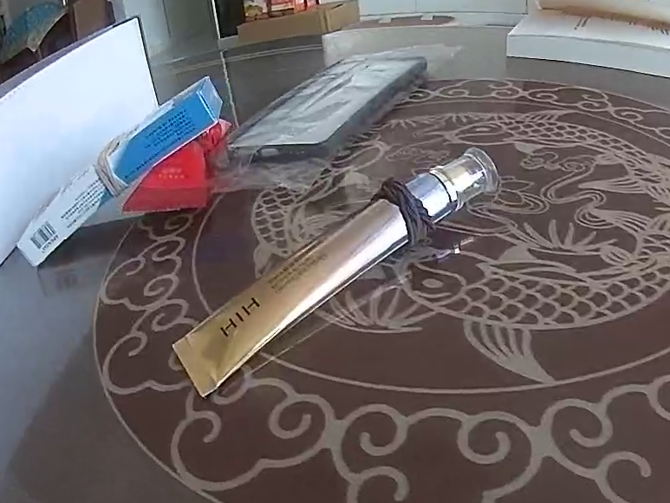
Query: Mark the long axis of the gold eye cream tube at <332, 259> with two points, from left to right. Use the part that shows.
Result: <186, 375> and <491, 160>
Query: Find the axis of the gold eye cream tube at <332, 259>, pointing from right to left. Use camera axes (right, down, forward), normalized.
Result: [-0.81, 0.54, -0.23]
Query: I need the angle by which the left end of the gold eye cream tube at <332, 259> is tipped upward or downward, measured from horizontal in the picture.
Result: down by 35 degrees
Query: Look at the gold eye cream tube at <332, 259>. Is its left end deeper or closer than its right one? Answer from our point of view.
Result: closer
